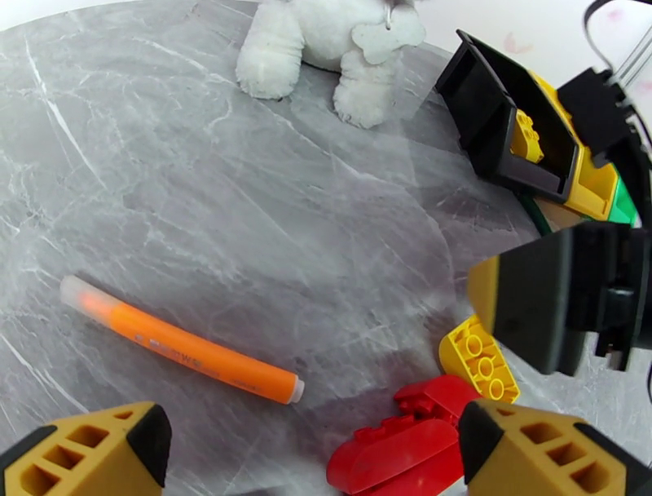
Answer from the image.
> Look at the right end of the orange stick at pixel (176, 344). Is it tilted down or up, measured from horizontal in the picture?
down
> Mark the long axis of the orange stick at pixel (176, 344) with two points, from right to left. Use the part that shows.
(302, 393) and (61, 282)
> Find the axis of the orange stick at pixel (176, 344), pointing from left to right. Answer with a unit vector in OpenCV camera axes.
x=0.92, y=0.38, z=0.12
